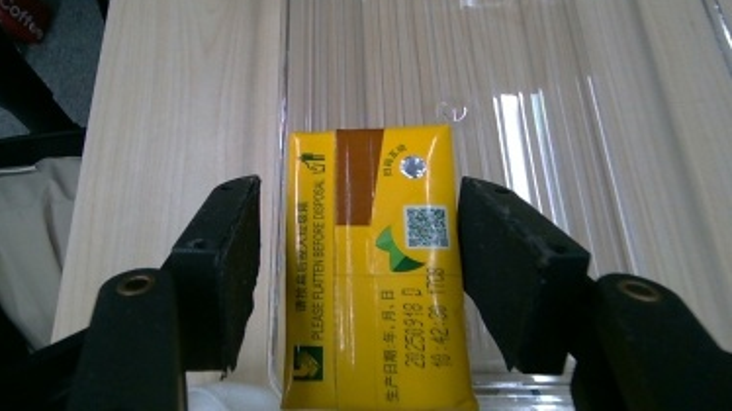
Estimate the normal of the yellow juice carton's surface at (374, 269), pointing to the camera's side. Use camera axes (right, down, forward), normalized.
x=0.03, y=-0.25, z=-0.97
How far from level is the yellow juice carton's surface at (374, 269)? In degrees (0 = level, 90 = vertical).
1 degree
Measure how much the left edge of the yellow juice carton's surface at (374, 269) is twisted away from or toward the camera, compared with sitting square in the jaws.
5 degrees away
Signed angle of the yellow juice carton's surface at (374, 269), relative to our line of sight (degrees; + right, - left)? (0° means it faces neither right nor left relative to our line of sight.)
3
